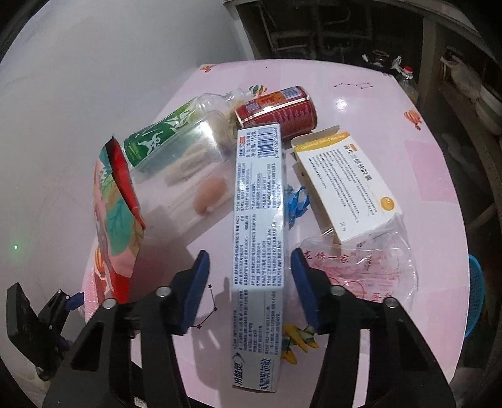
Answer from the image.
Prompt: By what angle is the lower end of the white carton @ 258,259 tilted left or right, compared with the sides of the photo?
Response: Left by 1 degree.

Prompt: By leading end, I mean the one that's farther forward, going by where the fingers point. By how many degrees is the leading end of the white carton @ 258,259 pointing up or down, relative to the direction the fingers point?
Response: Up by 60 degrees.

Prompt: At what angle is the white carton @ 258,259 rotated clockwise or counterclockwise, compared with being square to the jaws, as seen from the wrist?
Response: Clockwise by 1 degree.

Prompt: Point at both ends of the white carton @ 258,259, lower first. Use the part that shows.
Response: 255,391 and 258,123

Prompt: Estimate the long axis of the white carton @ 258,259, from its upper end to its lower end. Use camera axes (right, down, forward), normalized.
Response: x=-0.01, y=0.96, z=-0.28

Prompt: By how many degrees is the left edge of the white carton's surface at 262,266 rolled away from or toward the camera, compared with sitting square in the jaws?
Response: Away from the camera by 20 degrees.

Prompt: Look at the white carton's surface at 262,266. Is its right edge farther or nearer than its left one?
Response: Nearer.

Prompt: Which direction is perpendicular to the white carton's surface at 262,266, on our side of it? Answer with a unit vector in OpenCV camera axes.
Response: x=-0.32, y=-0.27, z=-0.91

